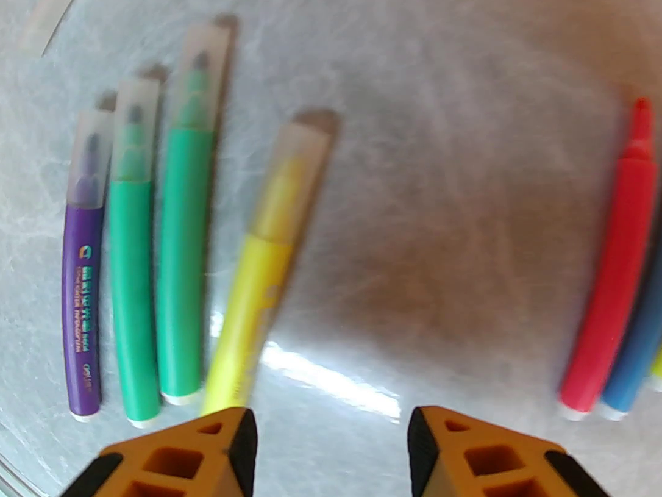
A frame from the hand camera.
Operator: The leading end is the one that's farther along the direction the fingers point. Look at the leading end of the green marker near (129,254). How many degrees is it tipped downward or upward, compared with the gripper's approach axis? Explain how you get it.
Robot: Ends: upper (141,79); lower (144,427)
Axis, lower to upper (right, down, forward): x=0.05, y=-0.99, z=-0.12
Fingers: x=-0.02, y=-0.54, z=0.84
Result: upward by 64 deg
